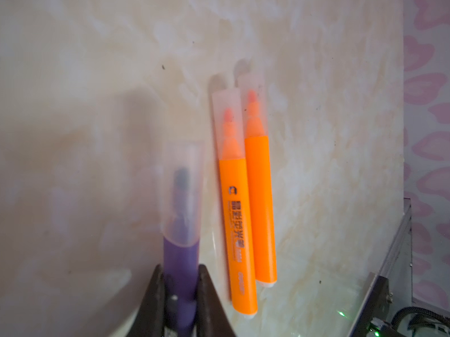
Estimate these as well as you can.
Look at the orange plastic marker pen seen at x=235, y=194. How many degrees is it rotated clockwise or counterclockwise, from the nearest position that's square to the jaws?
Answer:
counterclockwise by 7 degrees
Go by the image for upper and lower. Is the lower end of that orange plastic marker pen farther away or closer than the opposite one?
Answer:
farther away
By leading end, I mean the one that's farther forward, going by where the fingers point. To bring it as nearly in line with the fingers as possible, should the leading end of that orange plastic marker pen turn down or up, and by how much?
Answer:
turn it down by 69 degrees
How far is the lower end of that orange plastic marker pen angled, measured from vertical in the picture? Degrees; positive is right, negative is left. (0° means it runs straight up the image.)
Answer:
5
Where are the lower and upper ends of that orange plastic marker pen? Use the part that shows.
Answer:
x=246, y=316 and x=226, y=89
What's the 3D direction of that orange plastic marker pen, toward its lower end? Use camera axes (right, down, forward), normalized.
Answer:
[0.10, 0.99, 0.13]
